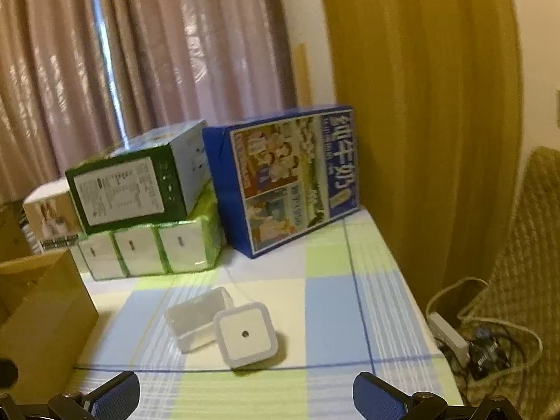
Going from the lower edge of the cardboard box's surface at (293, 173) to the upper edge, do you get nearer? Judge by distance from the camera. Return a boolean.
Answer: true
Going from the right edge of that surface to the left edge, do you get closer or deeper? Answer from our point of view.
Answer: closer
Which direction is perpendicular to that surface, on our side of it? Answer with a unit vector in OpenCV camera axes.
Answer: [0.60, 0.23, -0.77]
